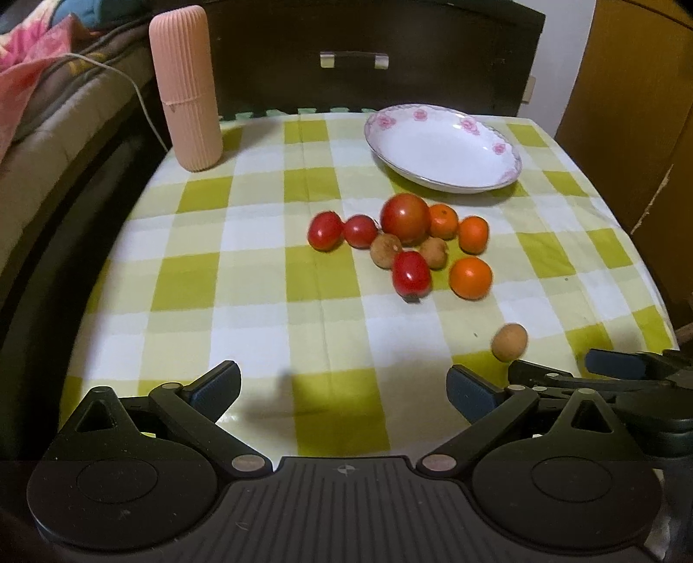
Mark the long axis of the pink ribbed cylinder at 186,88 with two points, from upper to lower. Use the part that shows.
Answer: 175,9 and 203,169
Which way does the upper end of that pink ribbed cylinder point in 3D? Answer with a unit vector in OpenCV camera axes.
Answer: [0.08, -0.58, -0.81]
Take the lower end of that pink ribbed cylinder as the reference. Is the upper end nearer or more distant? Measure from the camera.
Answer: Nearer.
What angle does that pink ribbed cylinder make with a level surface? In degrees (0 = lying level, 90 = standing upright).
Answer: 89°.
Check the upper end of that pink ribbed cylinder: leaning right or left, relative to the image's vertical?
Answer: Left.
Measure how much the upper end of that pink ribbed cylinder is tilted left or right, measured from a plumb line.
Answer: Right by 1°.
